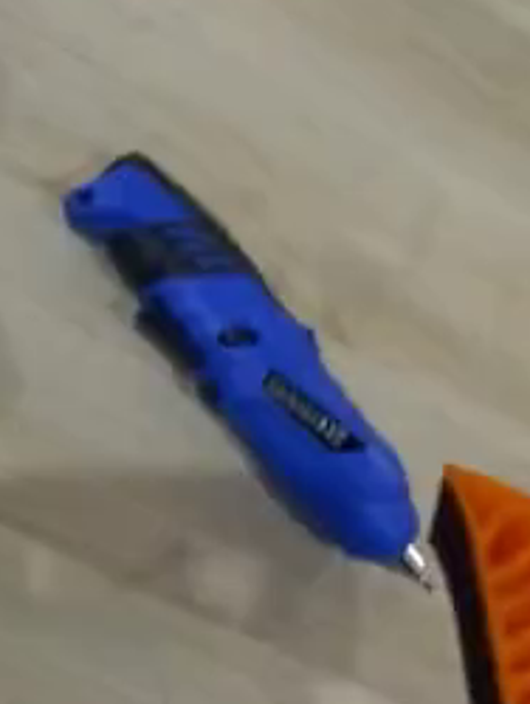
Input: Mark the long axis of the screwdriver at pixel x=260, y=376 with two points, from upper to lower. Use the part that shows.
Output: x=104, y=163 and x=418, y=590
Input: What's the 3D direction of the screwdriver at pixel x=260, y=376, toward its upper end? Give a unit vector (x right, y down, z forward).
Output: [-0.59, -0.81, -0.04]
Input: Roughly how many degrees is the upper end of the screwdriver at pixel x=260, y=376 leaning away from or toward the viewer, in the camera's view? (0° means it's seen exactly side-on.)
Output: toward by 4 degrees
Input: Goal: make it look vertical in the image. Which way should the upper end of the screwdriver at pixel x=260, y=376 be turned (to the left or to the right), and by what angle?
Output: turn it right by 36 degrees
